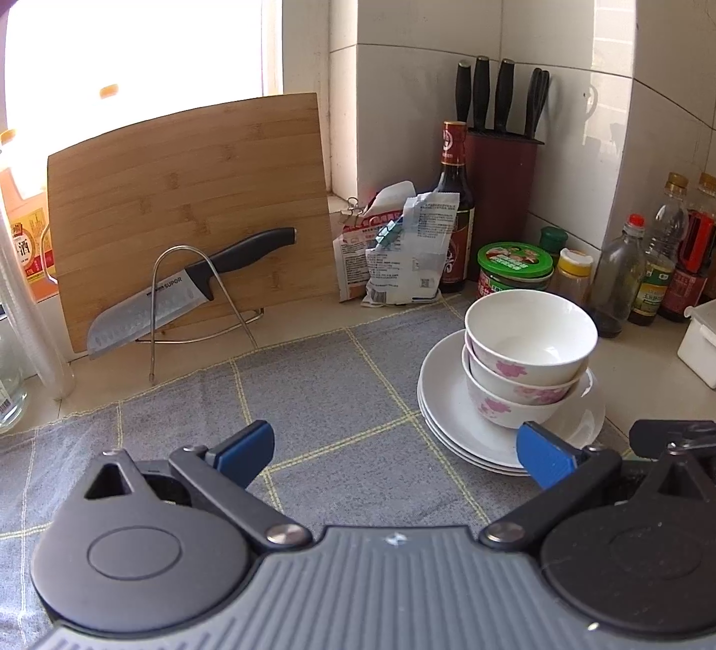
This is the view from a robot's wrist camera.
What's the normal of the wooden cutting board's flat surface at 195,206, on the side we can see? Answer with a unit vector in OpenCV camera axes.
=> [0.28, 0.20, -0.94]
